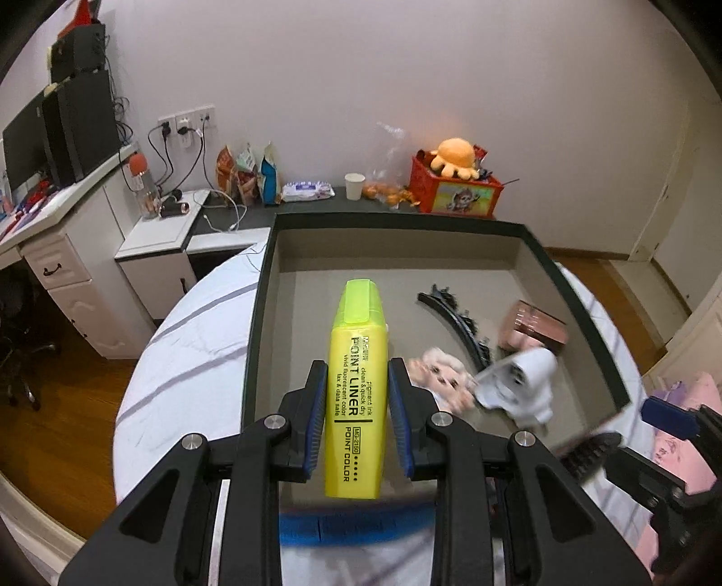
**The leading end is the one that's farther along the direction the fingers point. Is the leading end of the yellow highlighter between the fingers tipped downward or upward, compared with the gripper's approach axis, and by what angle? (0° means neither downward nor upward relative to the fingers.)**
41 deg up

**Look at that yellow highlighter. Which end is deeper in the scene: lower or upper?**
Upper

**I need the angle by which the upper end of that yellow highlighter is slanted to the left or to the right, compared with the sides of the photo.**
4 deg right

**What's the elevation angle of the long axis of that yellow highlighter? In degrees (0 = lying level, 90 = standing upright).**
8 deg

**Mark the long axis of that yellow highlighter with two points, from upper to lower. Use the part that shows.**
column 362, row 279 and column 349, row 499

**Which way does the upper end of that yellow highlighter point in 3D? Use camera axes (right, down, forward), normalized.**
(0.05, -0.82, 0.57)

